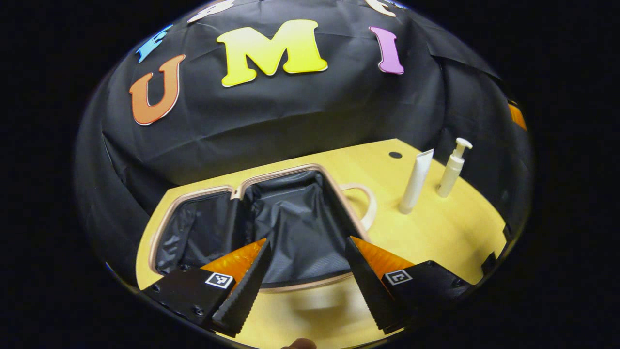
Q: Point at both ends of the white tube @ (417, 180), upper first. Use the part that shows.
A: (427, 147) and (402, 213)
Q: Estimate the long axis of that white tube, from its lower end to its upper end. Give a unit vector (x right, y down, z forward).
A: (-0.21, -0.75, -0.63)
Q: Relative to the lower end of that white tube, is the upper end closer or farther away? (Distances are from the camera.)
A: closer
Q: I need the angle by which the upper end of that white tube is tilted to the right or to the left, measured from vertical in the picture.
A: 20° right
